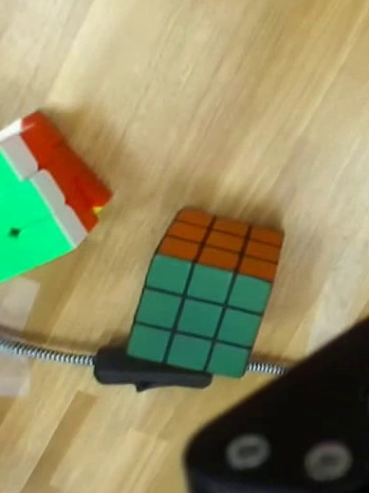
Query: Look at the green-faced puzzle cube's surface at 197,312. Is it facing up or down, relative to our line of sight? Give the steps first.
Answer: Normal (right, down, forward): [-0.19, 0.40, -0.90]
Result: Down.
